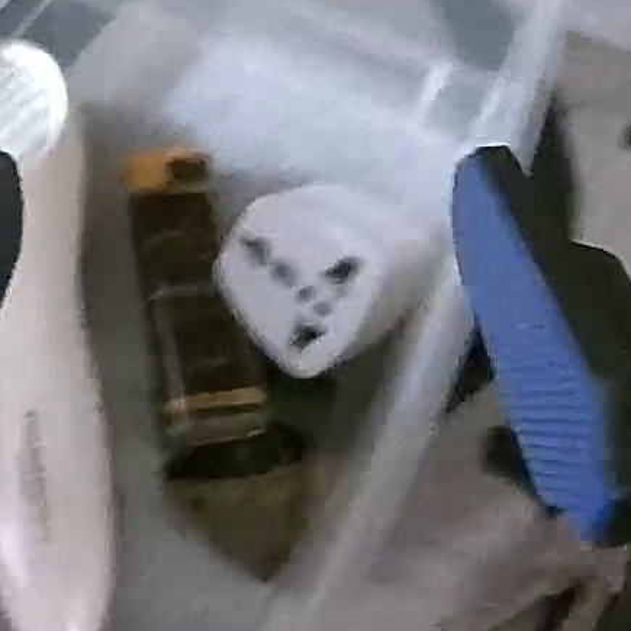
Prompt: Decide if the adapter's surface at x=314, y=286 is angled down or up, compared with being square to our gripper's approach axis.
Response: Up.

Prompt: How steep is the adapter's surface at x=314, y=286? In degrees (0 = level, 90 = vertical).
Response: 47°.

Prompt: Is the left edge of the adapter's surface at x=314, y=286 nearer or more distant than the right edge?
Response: More distant.

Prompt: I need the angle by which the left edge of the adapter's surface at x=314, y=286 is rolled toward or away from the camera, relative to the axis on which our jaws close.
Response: 34° away from the camera.

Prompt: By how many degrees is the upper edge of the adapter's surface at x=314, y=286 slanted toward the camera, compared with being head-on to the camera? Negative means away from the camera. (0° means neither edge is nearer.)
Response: 7

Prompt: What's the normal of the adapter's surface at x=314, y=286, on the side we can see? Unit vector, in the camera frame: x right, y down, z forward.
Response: (-0.47, 0.14, -0.87)

